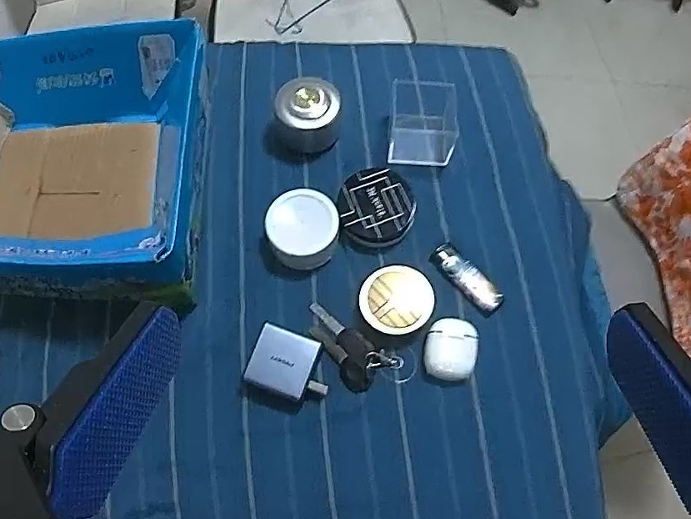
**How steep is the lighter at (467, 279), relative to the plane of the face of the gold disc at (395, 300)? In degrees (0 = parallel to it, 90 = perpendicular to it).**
1°

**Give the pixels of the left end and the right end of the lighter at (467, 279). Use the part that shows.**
(437, 250) and (498, 307)

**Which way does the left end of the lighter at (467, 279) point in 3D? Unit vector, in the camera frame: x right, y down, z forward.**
(-0.68, -0.69, 0.25)

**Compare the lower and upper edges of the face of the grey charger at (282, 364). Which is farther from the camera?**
upper

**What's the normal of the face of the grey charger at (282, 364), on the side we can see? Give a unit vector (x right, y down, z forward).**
(0.04, -0.37, -0.93)

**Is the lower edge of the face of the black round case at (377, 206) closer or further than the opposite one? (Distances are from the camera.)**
closer

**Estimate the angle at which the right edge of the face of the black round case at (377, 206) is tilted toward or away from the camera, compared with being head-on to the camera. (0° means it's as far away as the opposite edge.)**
0°

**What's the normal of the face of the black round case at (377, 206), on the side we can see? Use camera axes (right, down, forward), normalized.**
(-0.06, -0.31, -0.95)

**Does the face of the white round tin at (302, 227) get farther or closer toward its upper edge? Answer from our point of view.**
farther

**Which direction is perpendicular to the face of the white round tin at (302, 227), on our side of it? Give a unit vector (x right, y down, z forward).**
(0.01, -0.36, -0.93)

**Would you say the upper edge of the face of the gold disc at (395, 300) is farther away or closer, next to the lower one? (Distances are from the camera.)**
farther away

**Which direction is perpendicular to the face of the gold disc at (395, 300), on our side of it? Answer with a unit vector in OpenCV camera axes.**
(0.02, -0.36, -0.93)

